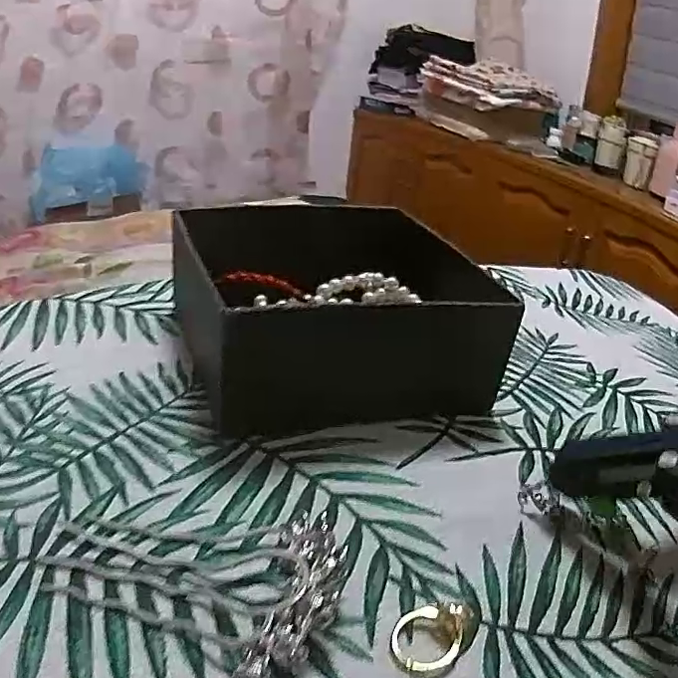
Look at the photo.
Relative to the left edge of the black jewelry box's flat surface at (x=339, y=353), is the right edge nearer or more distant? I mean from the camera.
More distant
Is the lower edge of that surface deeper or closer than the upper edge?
Deeper
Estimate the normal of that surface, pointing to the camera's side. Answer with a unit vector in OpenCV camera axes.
x=0.35, y=0.50, z=-0.79
